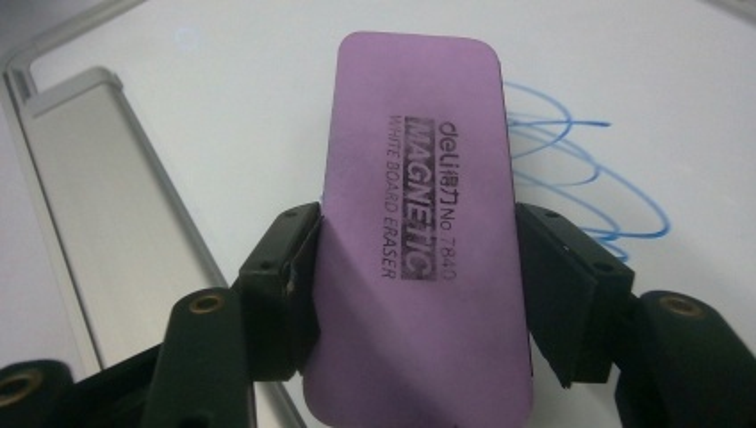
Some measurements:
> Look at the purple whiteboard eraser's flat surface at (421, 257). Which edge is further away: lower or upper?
The upper edge
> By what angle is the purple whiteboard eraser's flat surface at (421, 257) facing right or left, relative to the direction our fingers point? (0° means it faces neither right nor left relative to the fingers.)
Left by 1°
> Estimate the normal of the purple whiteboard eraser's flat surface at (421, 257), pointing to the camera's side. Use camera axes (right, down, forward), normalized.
(-0.01, -0.32, -0.95)
